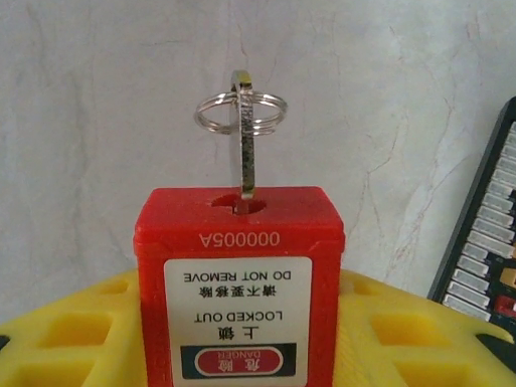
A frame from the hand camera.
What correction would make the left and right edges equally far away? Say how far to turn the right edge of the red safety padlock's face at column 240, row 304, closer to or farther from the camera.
turn it 1° closer to the camera
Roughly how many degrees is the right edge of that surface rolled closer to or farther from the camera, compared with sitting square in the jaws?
1° farther
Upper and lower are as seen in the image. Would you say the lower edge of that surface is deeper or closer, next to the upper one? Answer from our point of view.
deeper
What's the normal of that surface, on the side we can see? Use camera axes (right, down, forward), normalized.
[0.06, 0.36, -0.93]
